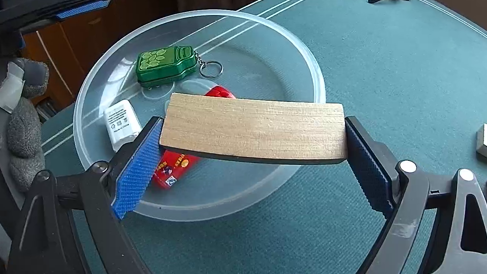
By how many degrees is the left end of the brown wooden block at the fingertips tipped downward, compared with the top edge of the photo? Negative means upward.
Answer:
-5
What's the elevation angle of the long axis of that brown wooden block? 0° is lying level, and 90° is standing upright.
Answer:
2°
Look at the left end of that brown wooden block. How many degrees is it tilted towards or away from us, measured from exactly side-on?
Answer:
2° away from us
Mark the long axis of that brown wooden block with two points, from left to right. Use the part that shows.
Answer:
(162, 119) and (348, 135)
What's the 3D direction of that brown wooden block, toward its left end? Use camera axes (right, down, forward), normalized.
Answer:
[-0.99, -0.09, 0.07]
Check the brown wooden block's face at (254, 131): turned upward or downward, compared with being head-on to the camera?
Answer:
upward
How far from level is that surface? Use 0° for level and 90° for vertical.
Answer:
9°
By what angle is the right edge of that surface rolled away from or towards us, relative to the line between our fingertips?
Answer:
0°
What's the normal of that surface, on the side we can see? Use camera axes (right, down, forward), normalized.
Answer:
[-0.03, -0.35, -0.94]
